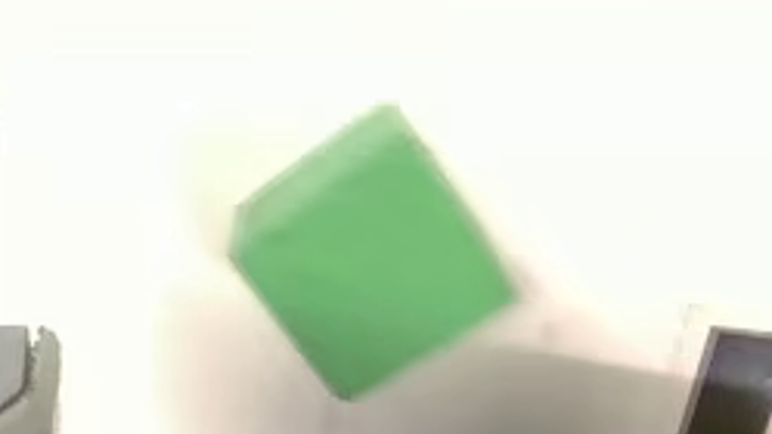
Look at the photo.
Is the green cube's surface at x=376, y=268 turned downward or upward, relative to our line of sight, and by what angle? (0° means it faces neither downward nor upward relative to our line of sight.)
Downward by 16°
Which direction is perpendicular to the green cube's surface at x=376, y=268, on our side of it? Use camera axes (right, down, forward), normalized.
x=0.07, y=0.24, z=-0.97
